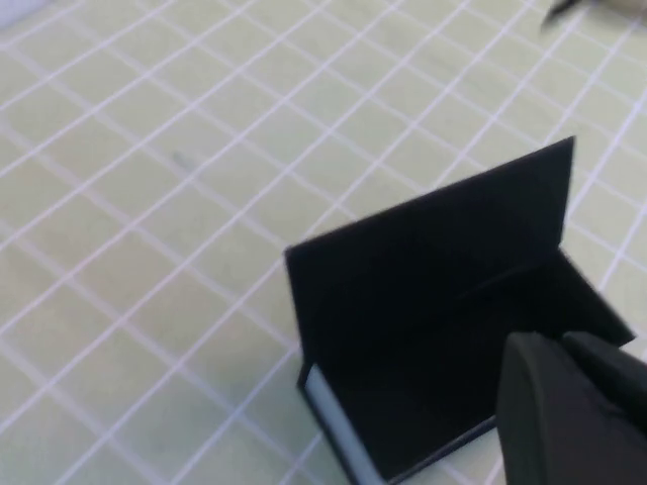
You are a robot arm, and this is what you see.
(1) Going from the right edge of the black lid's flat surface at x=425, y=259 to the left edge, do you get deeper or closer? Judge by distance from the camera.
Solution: closer
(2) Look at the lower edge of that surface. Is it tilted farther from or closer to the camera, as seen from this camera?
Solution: farther
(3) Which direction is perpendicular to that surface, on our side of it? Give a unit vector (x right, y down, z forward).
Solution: [0.43, 0.51, -0.75]
